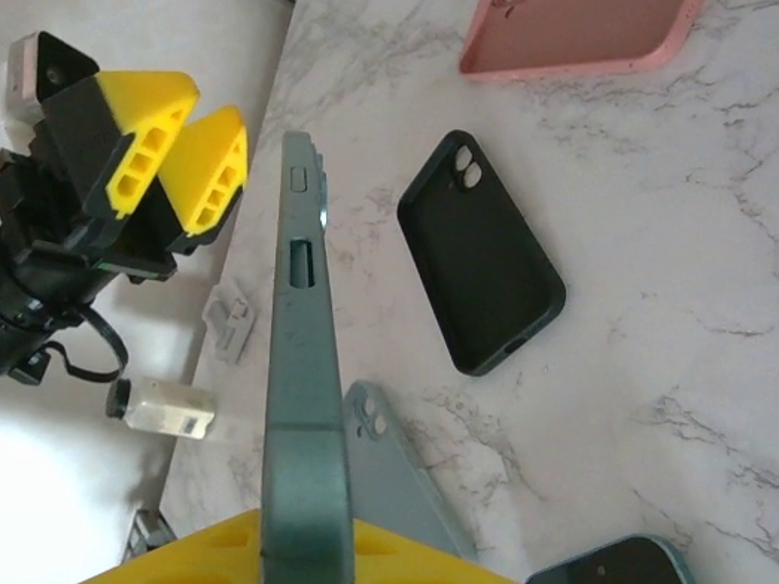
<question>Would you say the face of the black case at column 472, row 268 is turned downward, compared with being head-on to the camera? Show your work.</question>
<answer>Normal (right, down, forward): (-0.79, -0.26, -0.56)
Result: no</answer>
